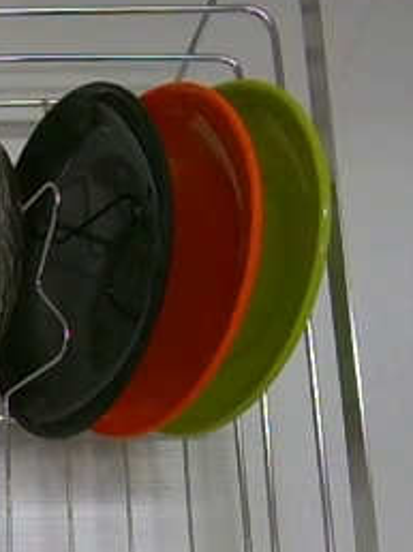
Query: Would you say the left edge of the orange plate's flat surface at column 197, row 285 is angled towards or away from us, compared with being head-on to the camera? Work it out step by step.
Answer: Normal (right, down, forward): x=-0.73, y=-0.22, z=-0.65
Result: away
